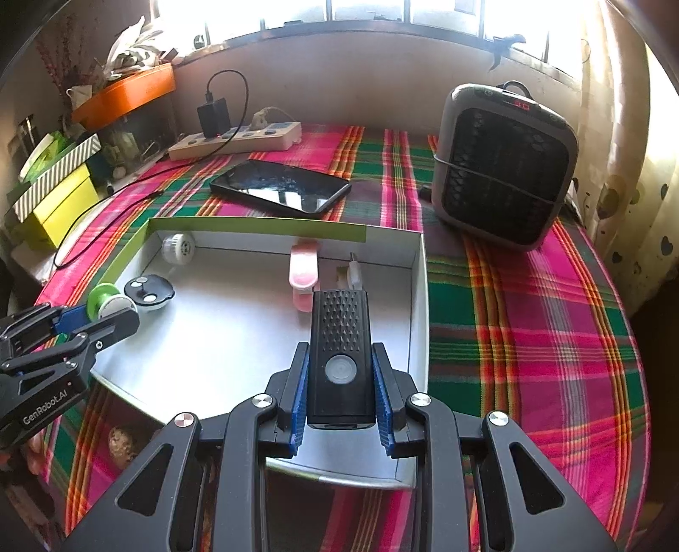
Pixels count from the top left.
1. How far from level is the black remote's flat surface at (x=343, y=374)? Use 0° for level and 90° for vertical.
2°
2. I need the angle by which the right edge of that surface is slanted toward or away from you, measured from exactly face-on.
toward me by 2°
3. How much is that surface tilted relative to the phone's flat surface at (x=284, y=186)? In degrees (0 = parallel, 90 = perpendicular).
3°
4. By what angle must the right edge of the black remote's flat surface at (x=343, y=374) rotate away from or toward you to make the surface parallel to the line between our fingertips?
turn it away from me by 4°
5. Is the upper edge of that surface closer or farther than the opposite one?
farther
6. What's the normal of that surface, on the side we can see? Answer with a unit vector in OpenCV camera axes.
[-0.06, -0.65, -0.76]
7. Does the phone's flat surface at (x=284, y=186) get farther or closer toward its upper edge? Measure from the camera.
farther
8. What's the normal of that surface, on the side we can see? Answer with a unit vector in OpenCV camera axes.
[-0.01, -0.65, -0.76]
